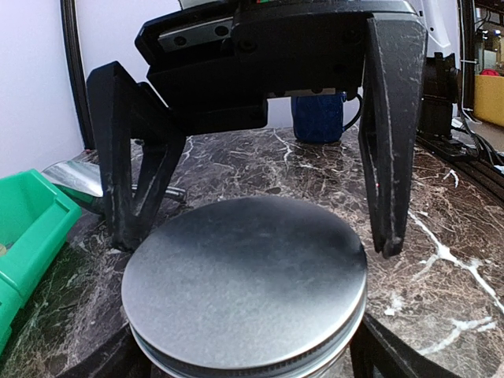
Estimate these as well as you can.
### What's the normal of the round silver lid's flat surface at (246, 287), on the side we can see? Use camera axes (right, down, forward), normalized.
(-0.11, -0.88, -0.47)

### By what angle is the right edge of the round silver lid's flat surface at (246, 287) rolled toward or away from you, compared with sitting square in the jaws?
6 degrees toward

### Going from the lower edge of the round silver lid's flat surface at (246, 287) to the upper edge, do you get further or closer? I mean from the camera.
further

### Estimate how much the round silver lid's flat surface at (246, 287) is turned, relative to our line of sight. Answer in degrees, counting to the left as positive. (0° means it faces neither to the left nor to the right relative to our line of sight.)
9

